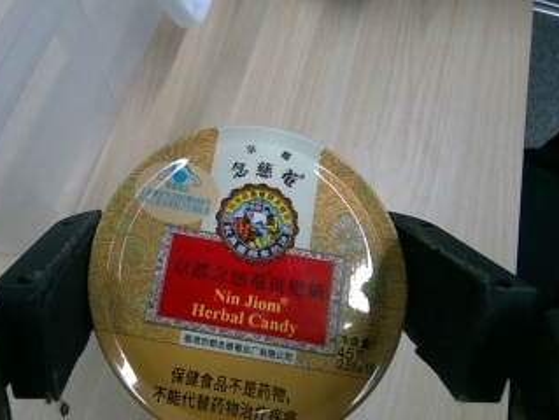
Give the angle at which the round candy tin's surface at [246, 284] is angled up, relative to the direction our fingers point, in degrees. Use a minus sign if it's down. 28
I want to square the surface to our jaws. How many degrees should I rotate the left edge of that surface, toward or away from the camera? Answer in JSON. {"turn": "toward", "degrees": 1}
